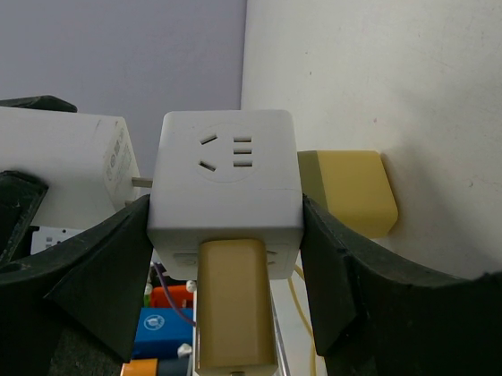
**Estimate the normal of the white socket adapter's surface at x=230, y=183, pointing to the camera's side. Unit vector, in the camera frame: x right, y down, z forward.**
x=0.05, y=-0.51, z=-0.86

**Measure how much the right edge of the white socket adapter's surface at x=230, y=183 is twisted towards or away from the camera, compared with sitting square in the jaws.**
Away from the camera by 2 deg

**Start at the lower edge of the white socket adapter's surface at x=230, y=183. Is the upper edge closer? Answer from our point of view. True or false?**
False

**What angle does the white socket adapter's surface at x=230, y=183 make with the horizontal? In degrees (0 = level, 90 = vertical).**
86 deg

